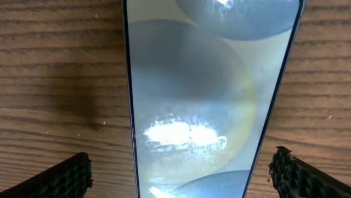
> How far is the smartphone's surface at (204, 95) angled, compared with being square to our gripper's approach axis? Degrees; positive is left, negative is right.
0
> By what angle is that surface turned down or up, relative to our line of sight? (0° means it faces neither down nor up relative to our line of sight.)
24° down
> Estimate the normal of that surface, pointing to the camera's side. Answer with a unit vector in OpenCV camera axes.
(-0.01, 0.43, -0.90)
